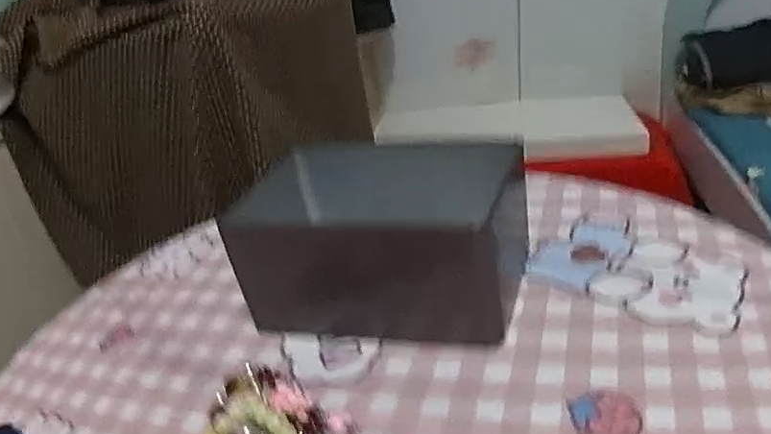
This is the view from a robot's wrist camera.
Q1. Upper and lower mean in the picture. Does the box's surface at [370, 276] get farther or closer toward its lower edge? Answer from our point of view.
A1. Farther.

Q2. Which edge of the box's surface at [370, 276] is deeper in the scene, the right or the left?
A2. Left.

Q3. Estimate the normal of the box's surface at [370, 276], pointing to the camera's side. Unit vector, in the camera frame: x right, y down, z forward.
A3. x=-0.34, y=0.50, z=-0.80

